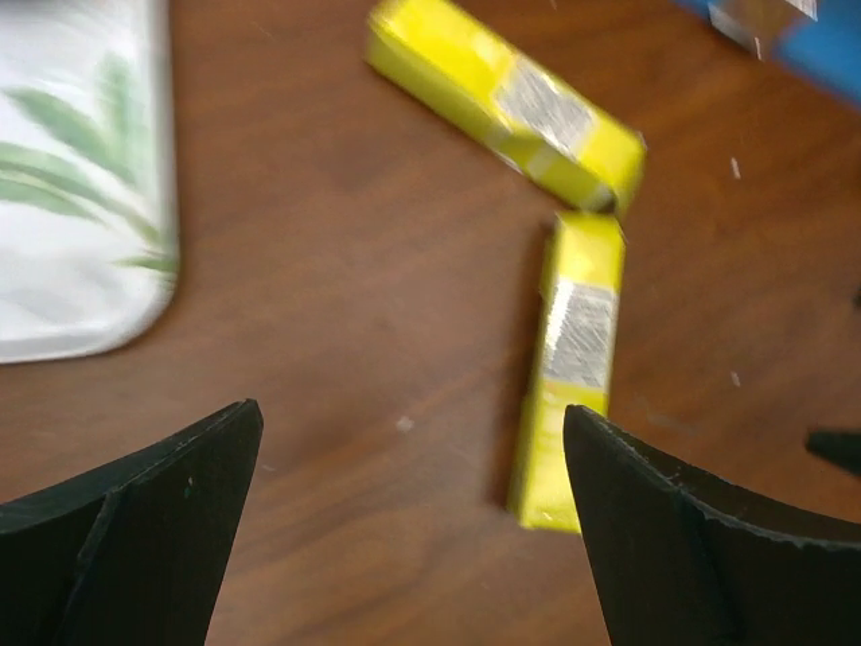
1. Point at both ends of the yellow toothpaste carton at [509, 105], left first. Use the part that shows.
[372, 11] and [637, 194]
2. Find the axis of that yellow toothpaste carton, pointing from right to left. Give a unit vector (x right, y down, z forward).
[-0.85, -0.52, -0.13]
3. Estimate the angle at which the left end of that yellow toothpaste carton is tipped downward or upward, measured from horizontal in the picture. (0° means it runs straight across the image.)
35° up
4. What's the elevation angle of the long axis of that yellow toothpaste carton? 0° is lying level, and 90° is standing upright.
0°
